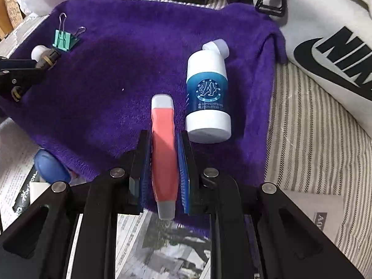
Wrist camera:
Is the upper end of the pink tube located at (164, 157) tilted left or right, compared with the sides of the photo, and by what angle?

2 degrees left.

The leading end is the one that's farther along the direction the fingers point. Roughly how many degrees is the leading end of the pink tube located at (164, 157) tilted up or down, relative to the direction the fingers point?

40 degrees up.

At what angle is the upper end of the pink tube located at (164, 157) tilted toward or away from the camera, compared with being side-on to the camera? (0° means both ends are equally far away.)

16 degrees away from the camera.

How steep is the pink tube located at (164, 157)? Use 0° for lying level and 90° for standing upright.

1 degree.

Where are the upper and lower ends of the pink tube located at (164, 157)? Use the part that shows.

(162, 94) and (166, 219)

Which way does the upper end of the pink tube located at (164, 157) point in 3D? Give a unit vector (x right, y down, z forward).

[-0.08, -0.94, 0.33]

